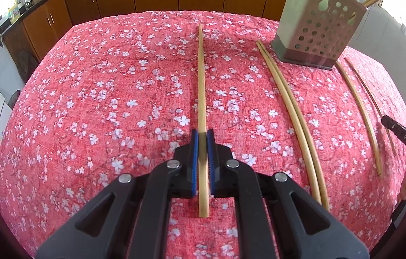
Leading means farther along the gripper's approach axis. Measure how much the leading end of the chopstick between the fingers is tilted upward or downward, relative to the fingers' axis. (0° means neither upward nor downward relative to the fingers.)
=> Up by 36 degrees
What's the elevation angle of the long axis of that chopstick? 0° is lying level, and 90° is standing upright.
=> 1 degree
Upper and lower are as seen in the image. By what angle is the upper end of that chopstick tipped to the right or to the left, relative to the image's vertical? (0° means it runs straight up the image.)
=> Left by 1 degree
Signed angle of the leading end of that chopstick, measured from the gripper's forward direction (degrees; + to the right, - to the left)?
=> -1
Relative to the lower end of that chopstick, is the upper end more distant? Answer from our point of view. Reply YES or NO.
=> YES
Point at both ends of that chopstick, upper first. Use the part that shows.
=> (200, 24) and (203, 217)
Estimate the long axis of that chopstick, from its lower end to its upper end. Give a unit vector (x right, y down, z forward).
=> (-0.02, -0.90, 0.44)
